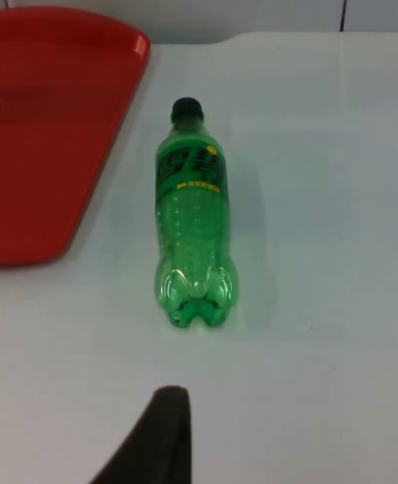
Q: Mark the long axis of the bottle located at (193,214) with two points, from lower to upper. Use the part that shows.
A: (200,327) and (186,98)
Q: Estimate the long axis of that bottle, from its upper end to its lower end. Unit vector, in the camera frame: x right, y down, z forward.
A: [0.05, 0.82, -0.57]
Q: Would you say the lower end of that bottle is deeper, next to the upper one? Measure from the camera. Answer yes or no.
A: no
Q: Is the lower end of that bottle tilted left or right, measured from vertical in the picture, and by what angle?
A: right by 3°
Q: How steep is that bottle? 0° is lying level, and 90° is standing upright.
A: 7°
